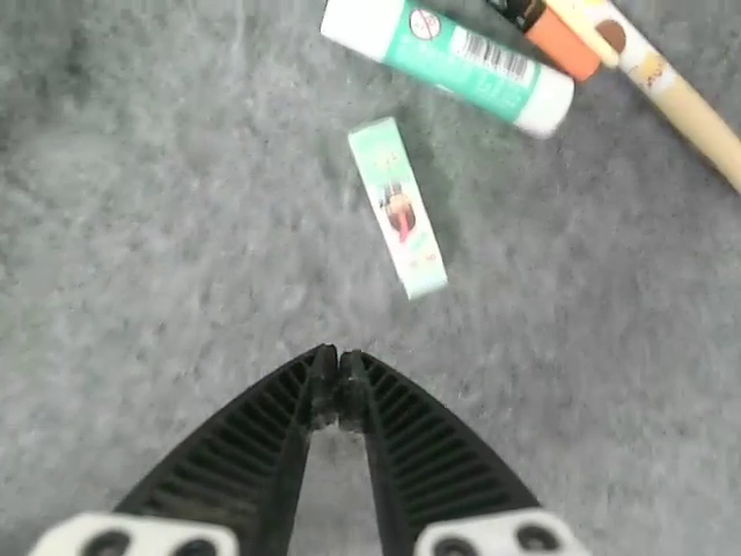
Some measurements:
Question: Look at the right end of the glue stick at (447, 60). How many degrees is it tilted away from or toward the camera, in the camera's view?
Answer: Away by 6 degrees.

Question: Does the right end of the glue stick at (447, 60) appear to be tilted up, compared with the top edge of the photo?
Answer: No.

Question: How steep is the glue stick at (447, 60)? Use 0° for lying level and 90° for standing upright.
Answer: 1 degree.

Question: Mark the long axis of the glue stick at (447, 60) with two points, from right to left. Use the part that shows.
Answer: (567, 111) and (325, 8)

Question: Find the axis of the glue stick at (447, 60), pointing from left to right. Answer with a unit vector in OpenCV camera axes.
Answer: x=0.94, y=0.33, z=0.12

